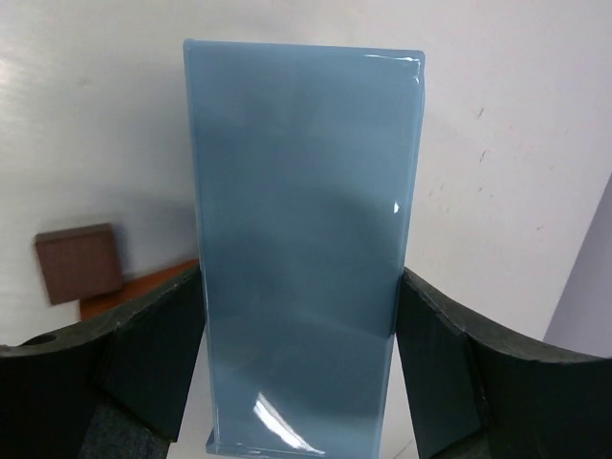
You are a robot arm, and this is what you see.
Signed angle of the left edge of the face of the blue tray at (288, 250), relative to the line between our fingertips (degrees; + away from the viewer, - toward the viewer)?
0

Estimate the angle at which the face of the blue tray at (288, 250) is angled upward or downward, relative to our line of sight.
downward by 22 deg

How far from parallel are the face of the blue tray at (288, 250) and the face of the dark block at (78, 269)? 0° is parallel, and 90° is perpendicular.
28 deg

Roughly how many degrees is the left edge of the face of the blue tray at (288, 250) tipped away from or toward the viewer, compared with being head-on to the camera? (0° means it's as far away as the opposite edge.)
away from the viewer by 4 deg

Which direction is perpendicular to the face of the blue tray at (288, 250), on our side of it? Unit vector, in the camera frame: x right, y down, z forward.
[-0.02, 0.31, -0.95]

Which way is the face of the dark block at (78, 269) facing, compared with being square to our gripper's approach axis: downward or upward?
upward

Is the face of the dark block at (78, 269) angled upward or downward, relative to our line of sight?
downward

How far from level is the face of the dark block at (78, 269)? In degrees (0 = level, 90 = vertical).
6 deg

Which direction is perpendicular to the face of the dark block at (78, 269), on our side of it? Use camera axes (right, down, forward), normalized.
[0.45, 0.22, -0.87]

